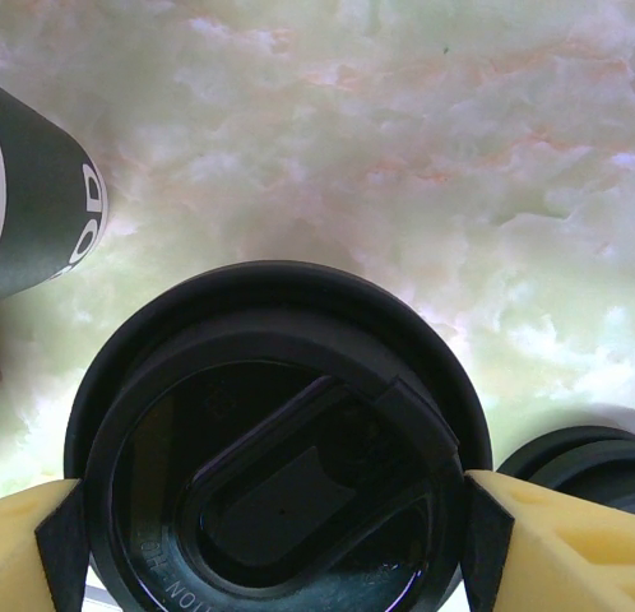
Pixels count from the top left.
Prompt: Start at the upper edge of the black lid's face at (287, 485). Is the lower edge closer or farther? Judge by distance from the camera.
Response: farther

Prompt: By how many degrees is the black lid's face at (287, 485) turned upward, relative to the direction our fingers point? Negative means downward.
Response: 14

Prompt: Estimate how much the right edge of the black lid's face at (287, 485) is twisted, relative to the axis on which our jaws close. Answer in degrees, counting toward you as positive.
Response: 3

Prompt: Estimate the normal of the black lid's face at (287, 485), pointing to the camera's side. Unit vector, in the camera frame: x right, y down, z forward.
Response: (0.05, 0.19, -0.98)

